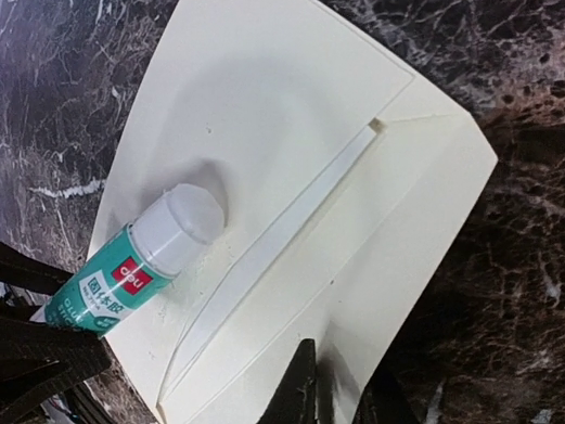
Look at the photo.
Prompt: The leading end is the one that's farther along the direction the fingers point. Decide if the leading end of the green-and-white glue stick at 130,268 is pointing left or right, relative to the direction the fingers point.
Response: Right

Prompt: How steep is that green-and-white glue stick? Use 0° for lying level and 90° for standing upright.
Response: 33°

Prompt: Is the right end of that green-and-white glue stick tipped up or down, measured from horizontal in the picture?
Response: Up

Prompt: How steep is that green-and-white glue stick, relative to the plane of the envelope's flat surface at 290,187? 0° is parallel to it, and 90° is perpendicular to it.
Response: 32°

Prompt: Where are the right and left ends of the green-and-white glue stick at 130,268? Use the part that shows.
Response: 216,202 and 45,337

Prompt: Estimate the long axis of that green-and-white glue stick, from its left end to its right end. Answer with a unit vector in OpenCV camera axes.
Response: (0.80, -0.59, -0.06)

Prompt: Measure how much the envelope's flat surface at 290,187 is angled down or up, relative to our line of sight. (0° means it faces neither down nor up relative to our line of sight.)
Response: 7° down

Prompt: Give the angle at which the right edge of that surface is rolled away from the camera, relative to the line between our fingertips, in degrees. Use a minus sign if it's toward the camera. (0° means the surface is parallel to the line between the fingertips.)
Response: -29

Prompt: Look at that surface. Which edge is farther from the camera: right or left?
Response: The left edge

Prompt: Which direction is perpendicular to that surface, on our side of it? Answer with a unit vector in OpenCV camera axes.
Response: (-0.61, 0.15, -0.78)

